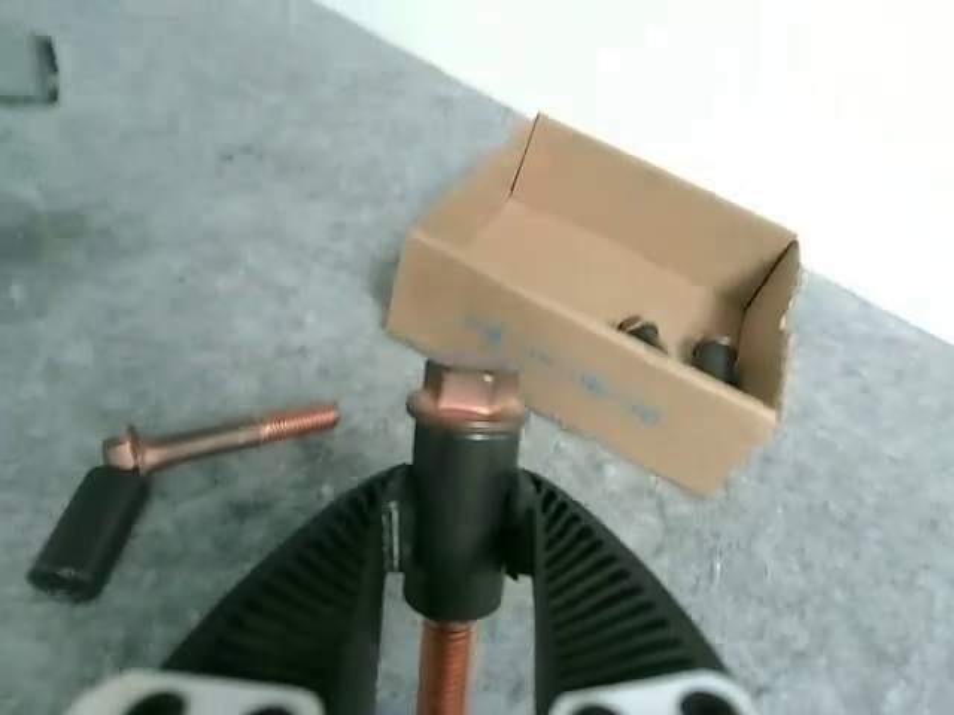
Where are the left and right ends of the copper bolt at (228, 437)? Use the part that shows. (104, 464) and (338, 413)
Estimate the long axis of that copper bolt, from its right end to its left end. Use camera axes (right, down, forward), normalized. x=-0.79, y=0.15, z=-0.60
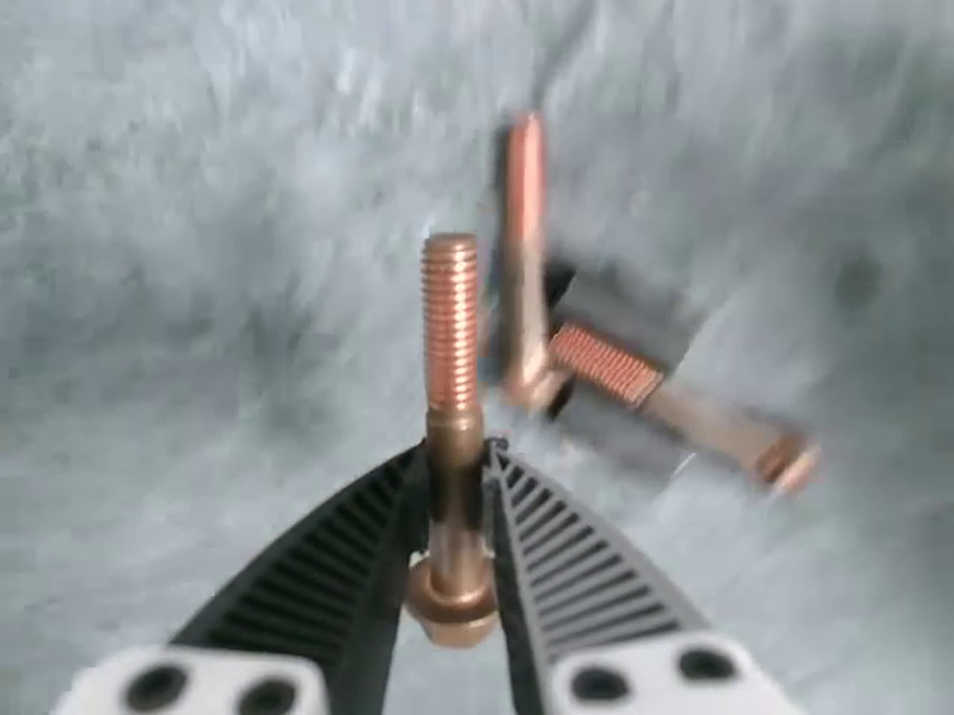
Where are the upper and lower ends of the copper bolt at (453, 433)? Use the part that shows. (449, 234) and (458, 647)
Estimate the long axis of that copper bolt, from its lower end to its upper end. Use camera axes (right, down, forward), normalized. x=-0.01, y=-0.95, z=-0.31
